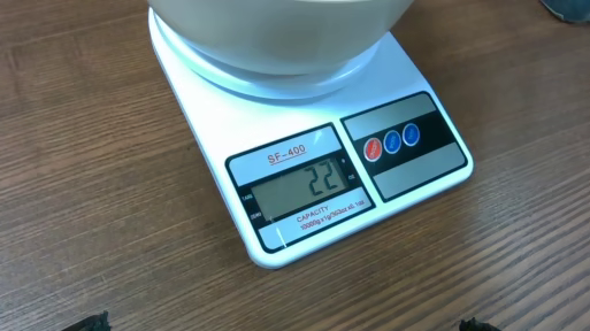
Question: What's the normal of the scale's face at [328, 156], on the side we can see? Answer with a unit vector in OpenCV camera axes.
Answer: (0.21, -0.40, -0.89)

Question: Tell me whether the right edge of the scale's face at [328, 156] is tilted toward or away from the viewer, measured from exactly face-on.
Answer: away

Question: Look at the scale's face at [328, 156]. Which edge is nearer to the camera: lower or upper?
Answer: the lower edge

